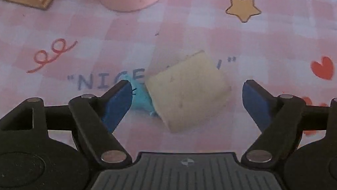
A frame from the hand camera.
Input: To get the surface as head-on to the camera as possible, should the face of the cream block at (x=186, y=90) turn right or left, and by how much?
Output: turn it right by 6 degrees
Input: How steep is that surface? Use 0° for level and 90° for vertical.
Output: 3 degrees
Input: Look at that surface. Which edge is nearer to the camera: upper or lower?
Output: the lower edge
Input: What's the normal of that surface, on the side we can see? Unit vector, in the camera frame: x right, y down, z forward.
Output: [-0.16, -0.32, -0.93]
